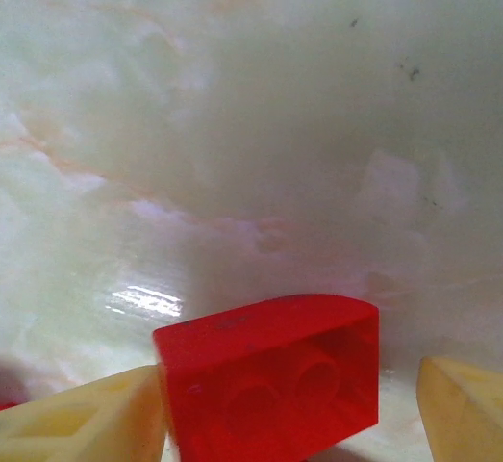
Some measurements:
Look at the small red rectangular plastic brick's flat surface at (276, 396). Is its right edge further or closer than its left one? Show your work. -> Normal (right, down, forward): [0.27, 0.16, -0.95]
Result: Further.
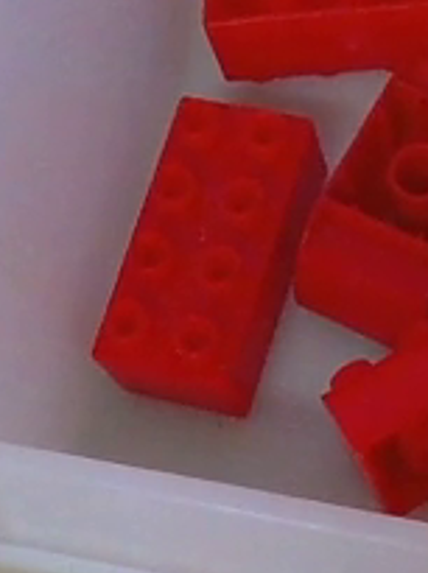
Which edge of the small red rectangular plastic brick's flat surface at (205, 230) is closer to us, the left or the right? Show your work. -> Normal (right, down, forward): [-0.21, -0.42, -0.88]
Result: The right edge.
